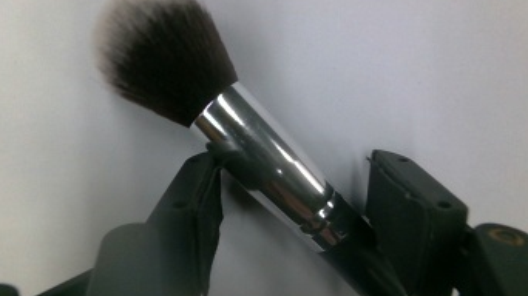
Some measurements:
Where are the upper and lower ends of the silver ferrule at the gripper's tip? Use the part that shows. (212,101) and (340,241)
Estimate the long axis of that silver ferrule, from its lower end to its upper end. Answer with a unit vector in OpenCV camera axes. [-0.67, -0.74, -0.09]
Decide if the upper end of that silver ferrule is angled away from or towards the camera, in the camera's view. Towards the camera.
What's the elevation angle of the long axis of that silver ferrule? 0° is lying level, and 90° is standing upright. 3°.
